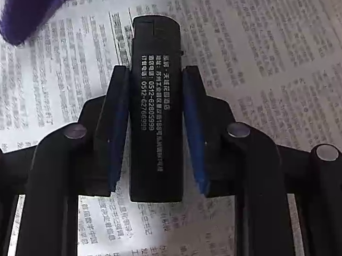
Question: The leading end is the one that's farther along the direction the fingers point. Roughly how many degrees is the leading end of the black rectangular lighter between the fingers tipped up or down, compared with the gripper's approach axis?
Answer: up by 47 deg

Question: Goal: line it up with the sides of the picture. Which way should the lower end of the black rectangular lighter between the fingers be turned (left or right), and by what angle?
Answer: turn it left by 1 deg

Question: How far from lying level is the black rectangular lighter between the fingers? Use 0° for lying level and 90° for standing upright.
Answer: 2 deg

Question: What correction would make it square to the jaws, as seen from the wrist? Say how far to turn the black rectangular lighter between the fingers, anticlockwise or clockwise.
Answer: turn it clockwise by 1 deg

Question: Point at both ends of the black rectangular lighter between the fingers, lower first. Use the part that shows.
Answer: (157,203) and (154,15)

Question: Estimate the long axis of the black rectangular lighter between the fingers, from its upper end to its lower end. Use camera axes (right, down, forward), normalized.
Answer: x=0.03, y=1.00, z=-0.04

